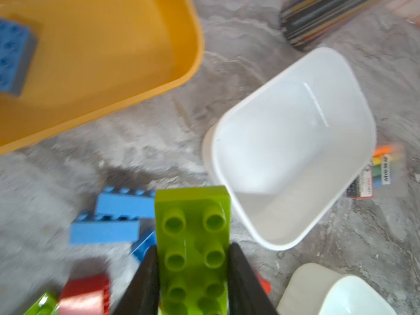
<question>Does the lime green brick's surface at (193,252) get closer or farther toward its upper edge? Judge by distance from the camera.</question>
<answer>closer</answer>
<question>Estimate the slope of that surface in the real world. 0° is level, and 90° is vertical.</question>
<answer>16°</answer>
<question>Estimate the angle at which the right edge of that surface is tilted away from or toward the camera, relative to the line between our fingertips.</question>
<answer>4° away from the camera</answer>
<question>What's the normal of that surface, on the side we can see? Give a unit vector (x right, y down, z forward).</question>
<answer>(0.16, 0.19, -0.97)</answer>
